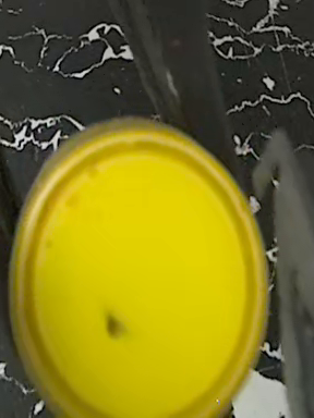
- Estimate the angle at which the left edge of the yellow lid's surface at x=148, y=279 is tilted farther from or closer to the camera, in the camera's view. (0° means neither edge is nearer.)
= Closer by 5°.
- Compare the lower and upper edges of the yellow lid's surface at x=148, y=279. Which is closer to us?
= Upper.
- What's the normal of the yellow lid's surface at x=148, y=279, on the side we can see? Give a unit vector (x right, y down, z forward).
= x=0.10, y=0.23, z=-0.97
